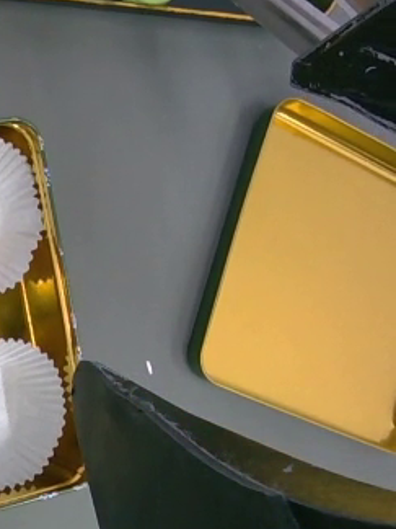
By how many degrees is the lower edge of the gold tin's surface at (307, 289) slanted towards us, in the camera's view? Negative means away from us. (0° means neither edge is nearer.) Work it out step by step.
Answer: Normal (right, down, forward): x=0.63, y=-0.07, z=-0.77
Result: 3
